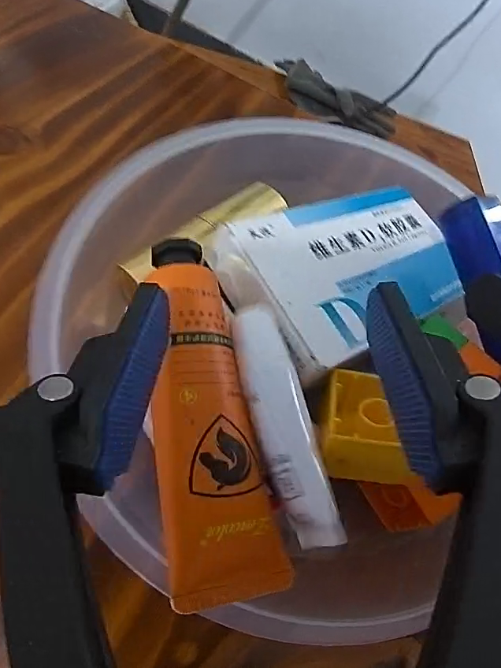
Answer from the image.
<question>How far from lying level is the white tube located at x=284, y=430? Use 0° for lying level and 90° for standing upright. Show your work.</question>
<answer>Ends: upper x=250, y=306; lower x=319, y=552
Axis, lower to upper (right, down, forward): [-0.22, -0.88, 0.42]
Up: [0.22, -0.42, -0.88]
Result: 3°.</answer>
